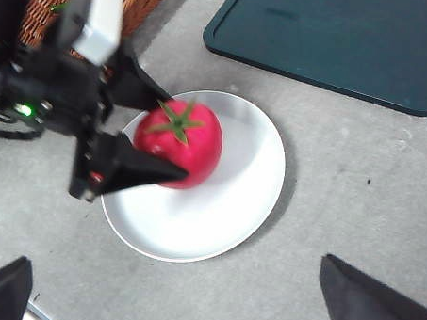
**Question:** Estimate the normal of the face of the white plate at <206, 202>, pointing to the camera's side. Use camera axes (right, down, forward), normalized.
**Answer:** (-0.23, -0.47, -0.85)

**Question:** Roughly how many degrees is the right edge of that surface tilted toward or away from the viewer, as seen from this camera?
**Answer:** 15° toward the viewer

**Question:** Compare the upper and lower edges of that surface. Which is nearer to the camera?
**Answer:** the lower edge

